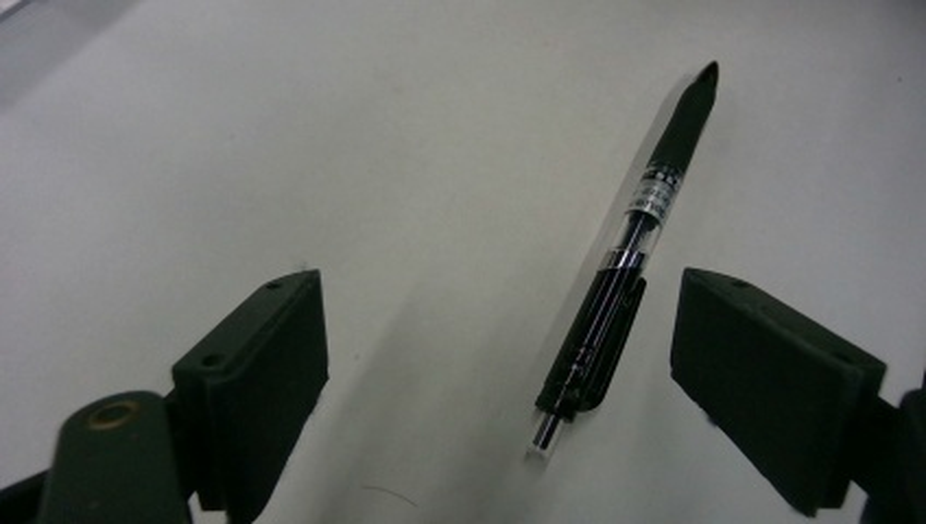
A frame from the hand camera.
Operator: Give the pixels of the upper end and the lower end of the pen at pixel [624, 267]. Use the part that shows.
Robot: [711, 61] and [543, 455]
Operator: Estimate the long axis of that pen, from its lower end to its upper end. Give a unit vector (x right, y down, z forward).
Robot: (0.46, -0.82, 0.34)
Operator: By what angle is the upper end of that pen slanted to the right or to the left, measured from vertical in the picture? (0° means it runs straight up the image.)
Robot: To the right by 23°
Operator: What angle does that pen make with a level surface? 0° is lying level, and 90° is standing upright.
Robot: 1°
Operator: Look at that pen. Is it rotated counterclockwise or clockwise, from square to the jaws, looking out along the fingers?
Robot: Clockwise
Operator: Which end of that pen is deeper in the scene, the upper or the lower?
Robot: The upper end
